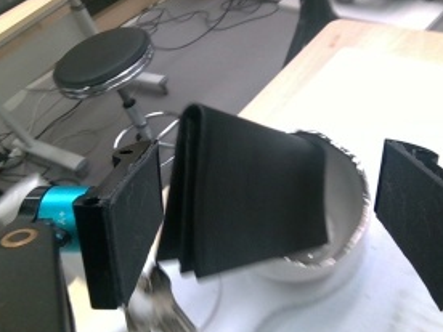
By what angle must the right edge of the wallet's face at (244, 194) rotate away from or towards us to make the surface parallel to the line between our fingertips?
Turn it towards us by 52 degrees
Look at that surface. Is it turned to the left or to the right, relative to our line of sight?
Right
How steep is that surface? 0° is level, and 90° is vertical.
77 degrees
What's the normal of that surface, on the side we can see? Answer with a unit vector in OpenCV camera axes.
x=0.76, y=0.06, z=-0.65
